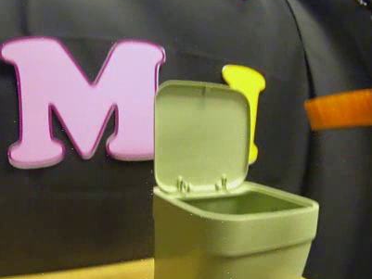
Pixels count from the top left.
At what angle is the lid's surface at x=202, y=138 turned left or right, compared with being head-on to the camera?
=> right by 36 degrees
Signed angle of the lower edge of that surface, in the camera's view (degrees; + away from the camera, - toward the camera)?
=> 4
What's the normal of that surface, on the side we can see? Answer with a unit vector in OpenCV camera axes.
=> (0.54, 0.06, -0.84)
